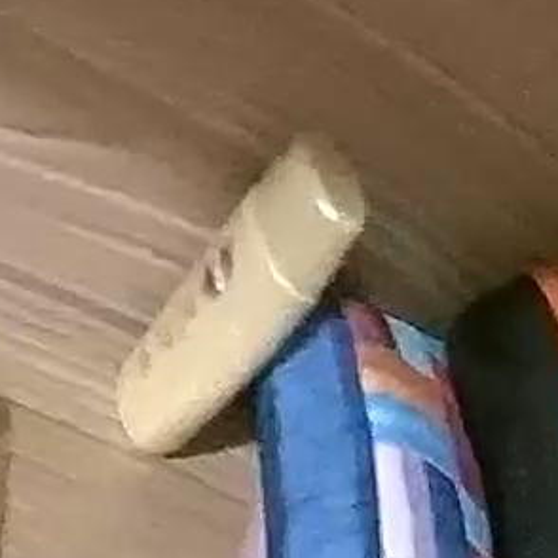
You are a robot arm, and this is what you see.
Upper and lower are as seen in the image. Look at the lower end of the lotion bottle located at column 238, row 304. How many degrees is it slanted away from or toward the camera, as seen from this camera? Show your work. Ends: lower column 126, row 445; upper column 342, row 156
Axis, upper to lower (right, down, forward): x=-0.57, y=0.68, z=0.46
Result: 30° away
